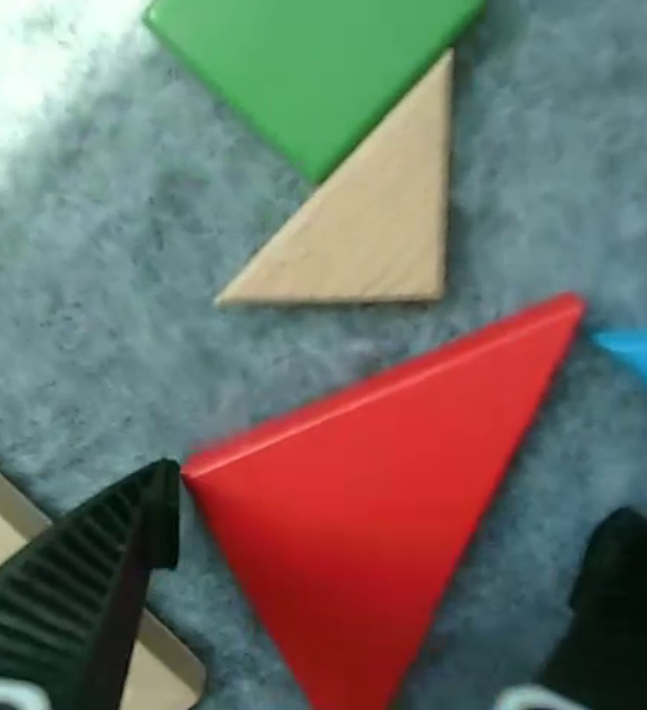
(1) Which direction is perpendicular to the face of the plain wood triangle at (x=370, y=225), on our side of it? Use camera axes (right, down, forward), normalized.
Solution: (0.01, 0.24, -0.97)
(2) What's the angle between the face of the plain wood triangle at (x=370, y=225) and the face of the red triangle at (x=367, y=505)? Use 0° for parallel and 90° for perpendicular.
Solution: 4 degrees.
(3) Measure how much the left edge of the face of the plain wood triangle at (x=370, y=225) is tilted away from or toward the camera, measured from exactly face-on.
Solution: 4 degrees toward.
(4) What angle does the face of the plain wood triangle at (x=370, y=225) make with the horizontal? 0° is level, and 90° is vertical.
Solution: 2 degrees.
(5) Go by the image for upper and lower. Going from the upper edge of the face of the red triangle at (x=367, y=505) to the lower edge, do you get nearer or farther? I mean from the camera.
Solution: Farther.
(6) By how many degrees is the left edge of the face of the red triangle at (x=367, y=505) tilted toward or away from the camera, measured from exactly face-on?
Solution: 3 degrees toward.
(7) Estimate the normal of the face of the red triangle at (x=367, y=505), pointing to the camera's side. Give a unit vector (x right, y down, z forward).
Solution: (0.00, 0.31, -0.95)
